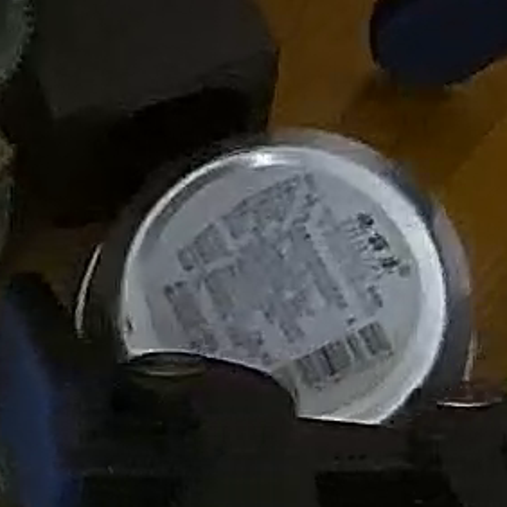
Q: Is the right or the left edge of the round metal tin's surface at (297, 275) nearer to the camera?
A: the left edge
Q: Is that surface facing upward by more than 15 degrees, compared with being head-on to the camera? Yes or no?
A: yes
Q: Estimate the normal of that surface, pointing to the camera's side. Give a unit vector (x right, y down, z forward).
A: x=0.10, y=-0.42, z=-0.90
